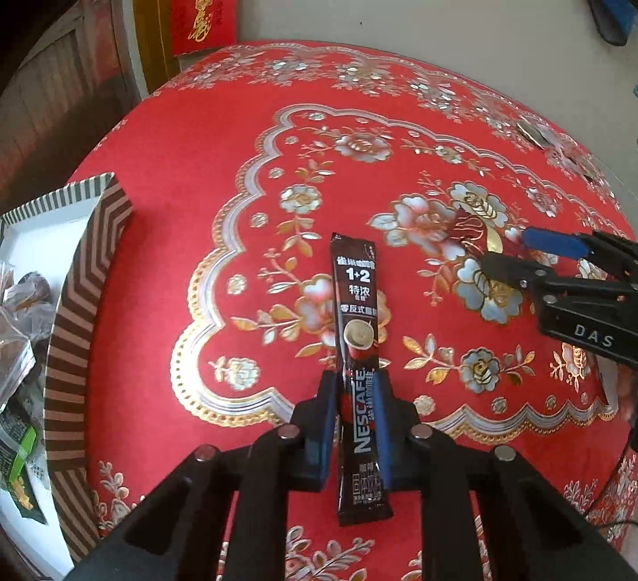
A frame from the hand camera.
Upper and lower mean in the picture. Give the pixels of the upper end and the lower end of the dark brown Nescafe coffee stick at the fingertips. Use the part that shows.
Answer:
(355, 233) and (358, 525)
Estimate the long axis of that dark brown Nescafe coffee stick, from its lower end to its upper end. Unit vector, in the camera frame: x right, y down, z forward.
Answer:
x=0.04, y=-0.91, z=0.41
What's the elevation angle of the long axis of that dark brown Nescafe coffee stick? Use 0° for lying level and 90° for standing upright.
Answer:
0°.
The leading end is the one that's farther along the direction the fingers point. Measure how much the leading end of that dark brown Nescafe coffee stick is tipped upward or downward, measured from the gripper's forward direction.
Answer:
Up by 54°.
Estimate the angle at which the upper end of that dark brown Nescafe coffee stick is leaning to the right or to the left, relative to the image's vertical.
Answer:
Left by 1°.
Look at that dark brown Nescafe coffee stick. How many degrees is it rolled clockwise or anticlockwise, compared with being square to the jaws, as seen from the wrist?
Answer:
Anticlockwise by 1°.
